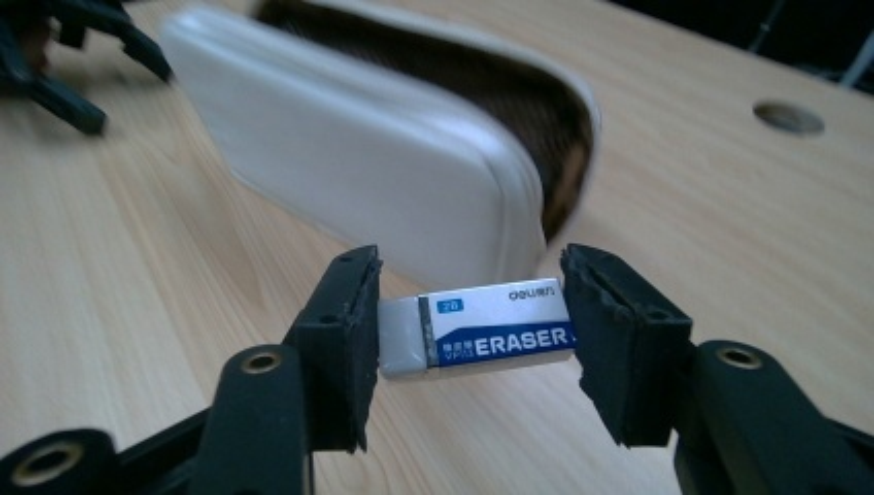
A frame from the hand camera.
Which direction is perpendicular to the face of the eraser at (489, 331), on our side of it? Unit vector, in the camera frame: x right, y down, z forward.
x=0.04, y=-0.42, z=-0.90
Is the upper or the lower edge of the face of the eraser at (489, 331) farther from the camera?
Upper
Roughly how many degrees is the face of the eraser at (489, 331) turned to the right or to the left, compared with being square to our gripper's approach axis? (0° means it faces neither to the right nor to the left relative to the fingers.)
3 deg right
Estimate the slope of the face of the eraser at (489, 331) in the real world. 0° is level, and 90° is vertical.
17 deg
